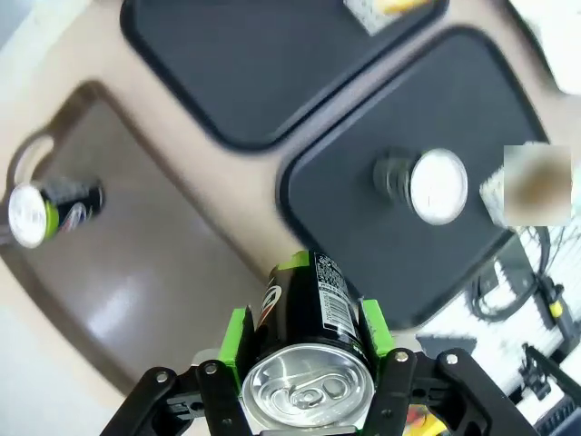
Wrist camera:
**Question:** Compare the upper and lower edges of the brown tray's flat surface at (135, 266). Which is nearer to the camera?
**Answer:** Upper.

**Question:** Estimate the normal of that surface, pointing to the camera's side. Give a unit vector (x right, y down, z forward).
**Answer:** (0.04, 0.21, -0.98)

